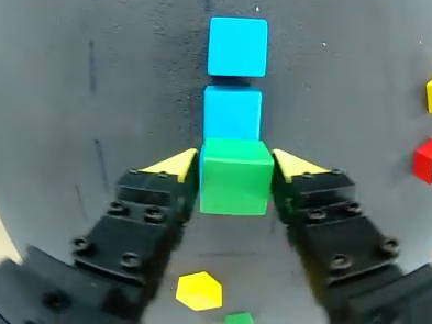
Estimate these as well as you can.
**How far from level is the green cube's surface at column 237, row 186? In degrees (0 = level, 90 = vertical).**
3°

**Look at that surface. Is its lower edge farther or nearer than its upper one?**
farther

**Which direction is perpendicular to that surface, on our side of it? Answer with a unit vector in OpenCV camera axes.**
[-0.06, 0.40, -0.92]

